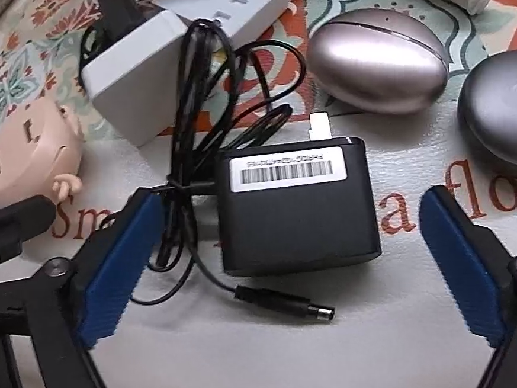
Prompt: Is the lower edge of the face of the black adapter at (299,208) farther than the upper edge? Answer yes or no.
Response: No.

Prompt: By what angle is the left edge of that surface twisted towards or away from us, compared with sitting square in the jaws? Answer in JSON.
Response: {"direction": "away", "degrees": 3}

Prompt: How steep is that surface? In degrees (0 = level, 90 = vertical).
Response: 11 degrees.

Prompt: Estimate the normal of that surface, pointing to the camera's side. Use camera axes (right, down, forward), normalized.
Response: x=-0.13, y=-0.21, z=-0.97

